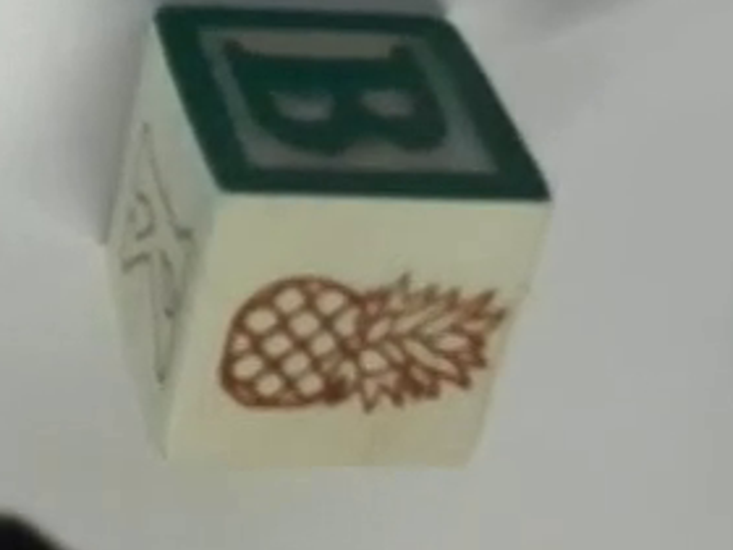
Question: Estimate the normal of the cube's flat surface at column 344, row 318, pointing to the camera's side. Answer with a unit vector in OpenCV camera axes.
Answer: x=0.25, y=0.62, z=-0.74

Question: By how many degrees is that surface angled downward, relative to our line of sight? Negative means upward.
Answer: 41

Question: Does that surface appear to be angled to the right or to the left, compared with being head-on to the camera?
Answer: To the right

